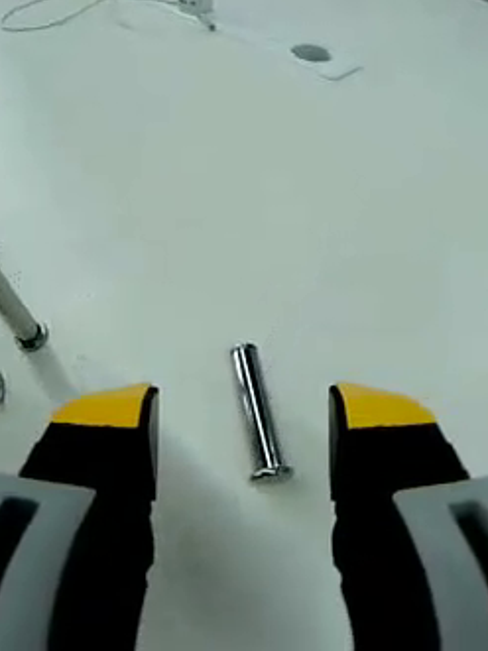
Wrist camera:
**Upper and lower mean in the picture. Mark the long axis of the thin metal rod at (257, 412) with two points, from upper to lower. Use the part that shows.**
(241, 344) and (273, 479)

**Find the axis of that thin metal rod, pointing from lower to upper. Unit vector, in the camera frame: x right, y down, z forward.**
x=-0.19, y=-0.85, z=0.50

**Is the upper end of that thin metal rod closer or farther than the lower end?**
Farther.

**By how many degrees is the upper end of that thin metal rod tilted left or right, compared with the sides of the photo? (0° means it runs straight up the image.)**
13 degrees left.

